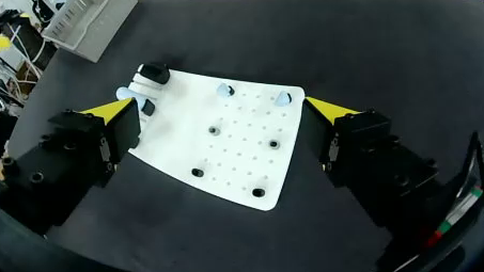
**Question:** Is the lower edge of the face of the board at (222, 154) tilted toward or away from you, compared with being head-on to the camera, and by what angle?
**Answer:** toward me by 11°

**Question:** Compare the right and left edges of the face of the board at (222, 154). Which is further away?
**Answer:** the left edge

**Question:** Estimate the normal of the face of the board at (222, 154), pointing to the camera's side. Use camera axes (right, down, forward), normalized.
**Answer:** (-0.31, -0.25, -0.92)

